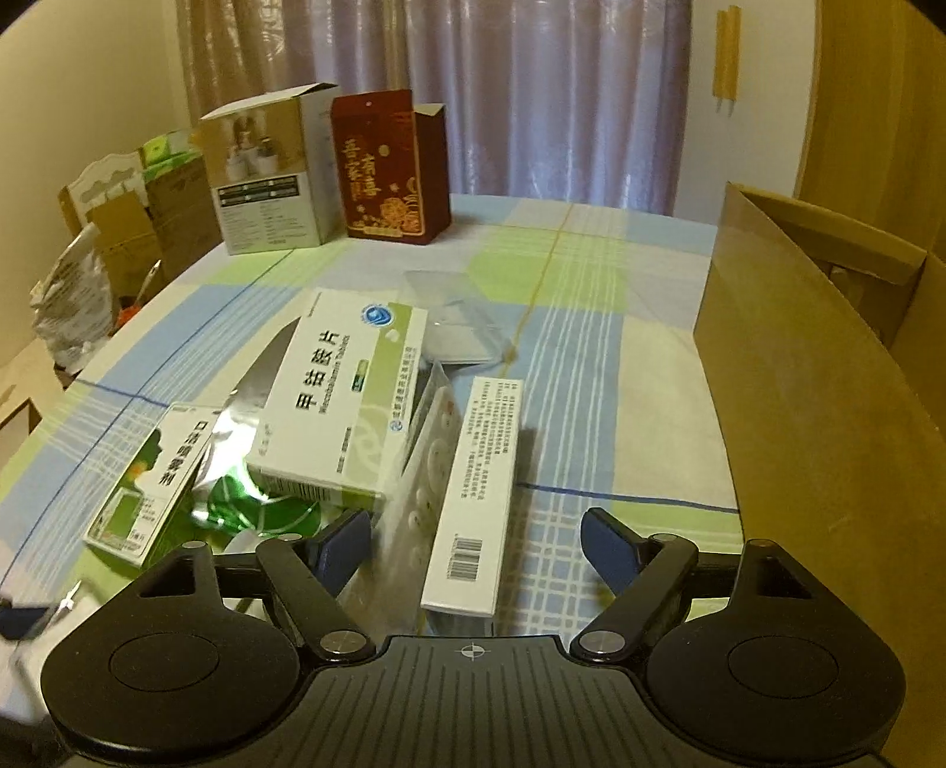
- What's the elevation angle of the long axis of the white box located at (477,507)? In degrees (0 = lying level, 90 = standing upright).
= 1°.
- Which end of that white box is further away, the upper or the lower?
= Upper.
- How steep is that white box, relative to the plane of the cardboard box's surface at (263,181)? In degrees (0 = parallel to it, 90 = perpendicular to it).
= 85°.
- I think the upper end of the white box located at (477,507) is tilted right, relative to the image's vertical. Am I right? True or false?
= True.
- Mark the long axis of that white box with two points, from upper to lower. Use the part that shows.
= (498,377) and (455,636)
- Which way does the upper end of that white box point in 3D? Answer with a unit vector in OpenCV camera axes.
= x=0.14, y=-0.65, z=0.75
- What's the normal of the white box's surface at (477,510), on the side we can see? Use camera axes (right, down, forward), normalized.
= x=-0.03, y=-0.76, z=-0.65
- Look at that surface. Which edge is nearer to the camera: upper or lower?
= Lower.
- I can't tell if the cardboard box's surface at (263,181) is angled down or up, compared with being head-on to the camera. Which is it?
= Down.
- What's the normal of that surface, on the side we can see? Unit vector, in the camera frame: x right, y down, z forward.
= x=-0.06, y=0.66, z=-0.75
